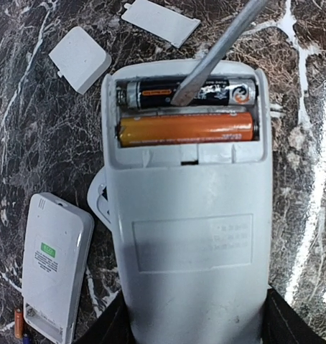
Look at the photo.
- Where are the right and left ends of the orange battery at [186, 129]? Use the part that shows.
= [254, 125] and [118, 135]
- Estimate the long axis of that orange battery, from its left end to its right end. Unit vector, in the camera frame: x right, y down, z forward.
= [0.99, -0.07, -0.10]
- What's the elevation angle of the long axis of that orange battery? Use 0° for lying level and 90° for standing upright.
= 11°
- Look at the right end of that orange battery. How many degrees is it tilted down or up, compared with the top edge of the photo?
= up by 4°
